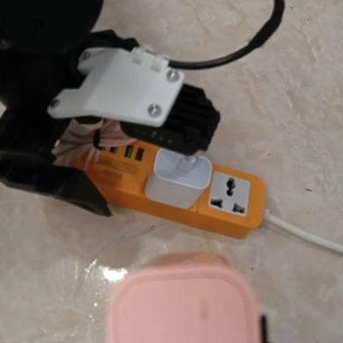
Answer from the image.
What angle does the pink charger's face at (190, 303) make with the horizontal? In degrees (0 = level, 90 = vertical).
19 deg.
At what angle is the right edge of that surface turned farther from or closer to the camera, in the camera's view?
Closer by 1 deg.
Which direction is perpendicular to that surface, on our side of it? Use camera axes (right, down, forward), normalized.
x=-0.06, y=-0.30, z=-0.95
